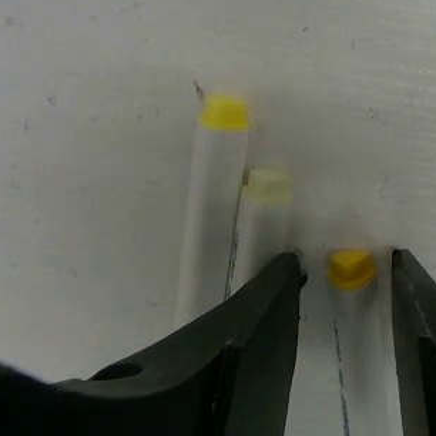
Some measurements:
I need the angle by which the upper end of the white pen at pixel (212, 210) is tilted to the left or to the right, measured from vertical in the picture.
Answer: 9° to the right
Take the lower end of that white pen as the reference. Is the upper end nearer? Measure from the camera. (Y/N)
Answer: Y
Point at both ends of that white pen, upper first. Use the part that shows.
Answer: (230, 96) and (195, 328)
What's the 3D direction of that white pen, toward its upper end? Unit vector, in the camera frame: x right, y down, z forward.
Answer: x=0.13, y=-0.93, z=-0.35
